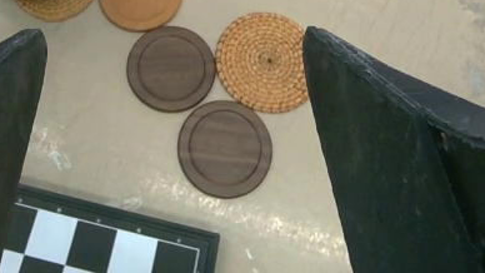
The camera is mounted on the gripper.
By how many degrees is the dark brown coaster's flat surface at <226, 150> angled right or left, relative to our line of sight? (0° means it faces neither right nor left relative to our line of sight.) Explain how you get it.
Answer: Normal (right, down, forward): [0.16, -0.16, -0.97]
Result: Right by 8 degrees
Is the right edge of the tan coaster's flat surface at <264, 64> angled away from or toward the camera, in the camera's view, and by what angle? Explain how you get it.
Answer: Normal (right, down, forward): [0.16, -0.18, -0.97]
Result: Away from the camera by 12 degrees
